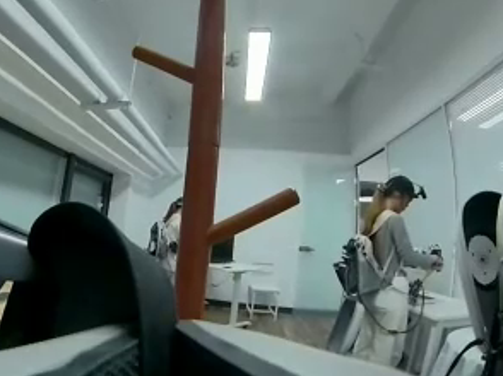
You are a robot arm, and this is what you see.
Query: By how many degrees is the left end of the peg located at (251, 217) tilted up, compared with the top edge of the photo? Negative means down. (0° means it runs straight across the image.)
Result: -27
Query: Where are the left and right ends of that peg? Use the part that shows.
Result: (206, 239) and (297, 193)
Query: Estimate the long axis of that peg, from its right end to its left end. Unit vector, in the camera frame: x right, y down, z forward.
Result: [-0.88, 0.47, -0.02]
